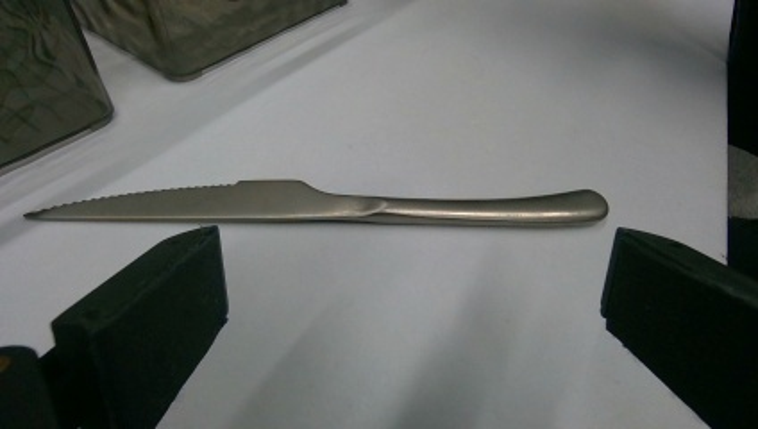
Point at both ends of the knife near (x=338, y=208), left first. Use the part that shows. (x=24, y=200) and (x=608, y=215)
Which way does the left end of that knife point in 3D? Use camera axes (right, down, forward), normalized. [-0.99, -0.02, -0.15]
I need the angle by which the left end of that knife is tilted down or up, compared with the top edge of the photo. 2 deg up.
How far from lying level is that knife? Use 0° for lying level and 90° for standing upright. 1 deg.
